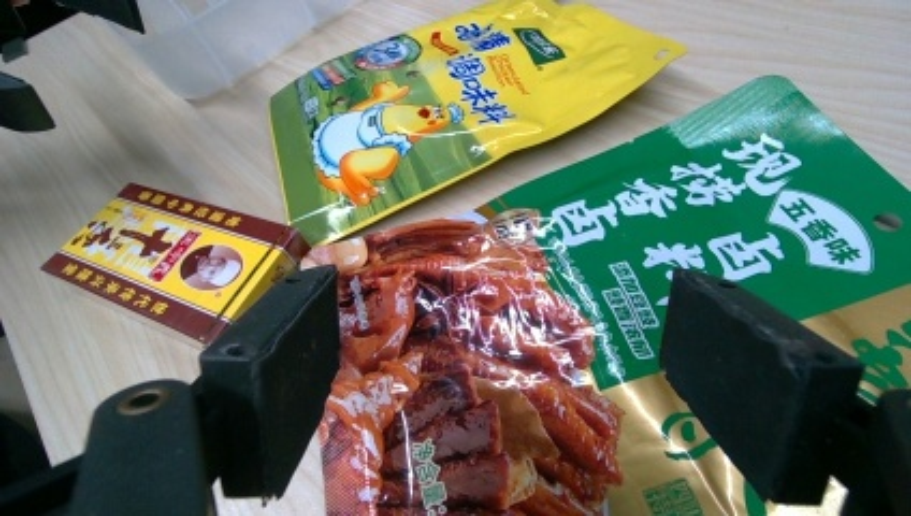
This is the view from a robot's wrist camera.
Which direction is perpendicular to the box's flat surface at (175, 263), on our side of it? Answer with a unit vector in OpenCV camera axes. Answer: [-0.20, -0.57, -0.79]
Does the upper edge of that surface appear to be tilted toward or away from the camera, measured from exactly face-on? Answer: Away
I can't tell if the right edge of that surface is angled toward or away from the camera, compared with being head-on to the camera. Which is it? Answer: Toward
